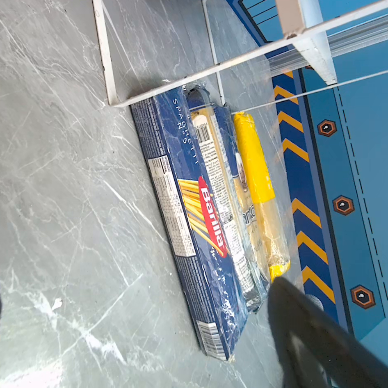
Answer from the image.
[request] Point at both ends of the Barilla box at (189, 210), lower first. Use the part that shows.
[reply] (232, 358) and (155, 95)
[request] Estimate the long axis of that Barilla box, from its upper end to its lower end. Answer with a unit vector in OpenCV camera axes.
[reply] (0.27, 0.93, 0.26)
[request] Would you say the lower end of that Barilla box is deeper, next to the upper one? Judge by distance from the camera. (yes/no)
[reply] yes
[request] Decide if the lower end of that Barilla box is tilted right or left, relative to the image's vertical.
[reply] right
